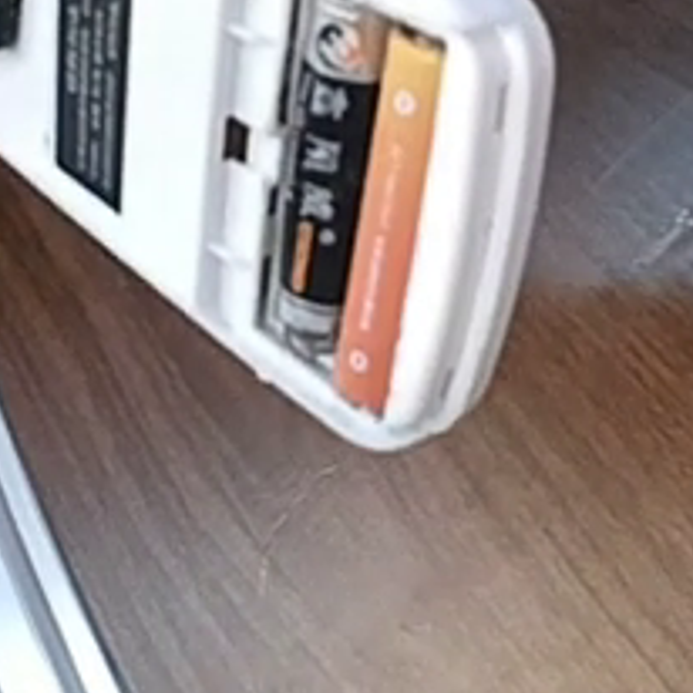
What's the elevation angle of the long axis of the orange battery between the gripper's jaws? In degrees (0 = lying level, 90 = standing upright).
40 deg.

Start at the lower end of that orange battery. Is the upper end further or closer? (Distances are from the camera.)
Closer.

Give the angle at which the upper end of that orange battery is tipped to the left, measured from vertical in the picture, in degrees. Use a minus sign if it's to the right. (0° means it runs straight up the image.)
-10

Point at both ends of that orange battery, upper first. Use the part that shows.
(419,31) and (356,409)

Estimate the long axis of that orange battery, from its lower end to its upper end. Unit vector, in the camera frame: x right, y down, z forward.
(0.13, -0.82, -0.56)

